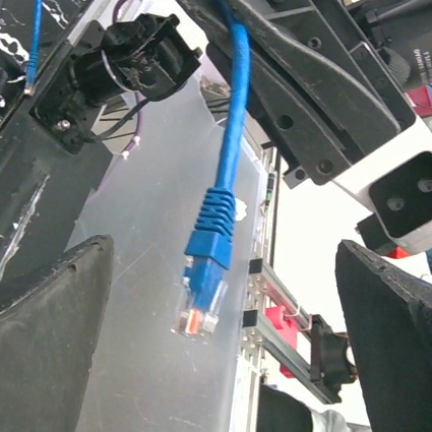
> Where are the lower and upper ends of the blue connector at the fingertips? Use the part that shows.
(198, 337) and (219, 188)
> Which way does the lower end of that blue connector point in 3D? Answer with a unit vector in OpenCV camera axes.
x=-0.14, y=0.94, z=-0.30
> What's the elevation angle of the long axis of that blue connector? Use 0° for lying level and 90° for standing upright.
10 degrees.
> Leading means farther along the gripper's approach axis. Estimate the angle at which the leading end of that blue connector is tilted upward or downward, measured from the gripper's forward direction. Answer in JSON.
{"direction": "up", "degrees": 19}
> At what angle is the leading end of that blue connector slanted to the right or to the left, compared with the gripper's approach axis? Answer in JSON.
{"direction": "right", "degrees": 8}
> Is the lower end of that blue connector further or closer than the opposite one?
Closer.
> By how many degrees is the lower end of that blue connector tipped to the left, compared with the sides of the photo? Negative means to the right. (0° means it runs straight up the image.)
8
